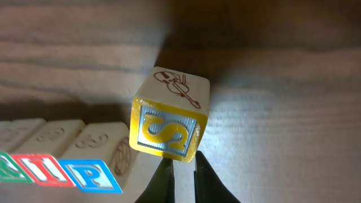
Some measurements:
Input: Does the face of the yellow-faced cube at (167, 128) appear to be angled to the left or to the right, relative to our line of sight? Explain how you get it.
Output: Normal (right, down, forward): (-0.11, 0.40, -0.91)
Result: Left.
